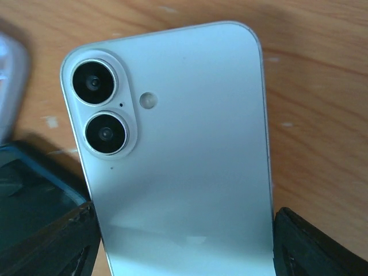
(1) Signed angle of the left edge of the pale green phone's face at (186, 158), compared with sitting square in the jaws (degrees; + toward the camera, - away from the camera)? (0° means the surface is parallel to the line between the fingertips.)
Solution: 1
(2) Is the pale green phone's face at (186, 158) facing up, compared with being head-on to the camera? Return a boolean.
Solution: false
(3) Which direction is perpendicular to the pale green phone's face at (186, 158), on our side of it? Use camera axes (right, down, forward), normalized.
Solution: x=-0.01, y=0.20, z=-0.98
